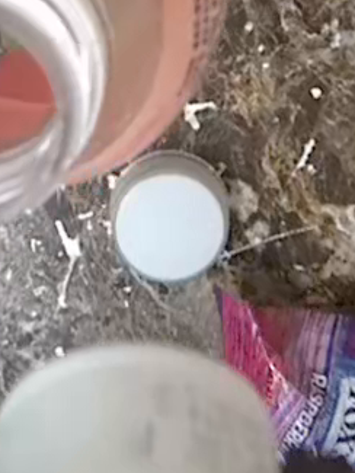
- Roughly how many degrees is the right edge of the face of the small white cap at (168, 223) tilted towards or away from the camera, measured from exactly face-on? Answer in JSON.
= {"direction": "away", "degrees": 1}
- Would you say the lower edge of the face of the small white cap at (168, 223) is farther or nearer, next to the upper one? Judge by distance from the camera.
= Farther.
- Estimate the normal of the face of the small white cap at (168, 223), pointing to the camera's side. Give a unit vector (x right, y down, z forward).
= (0.02, 0.46, -0.89)
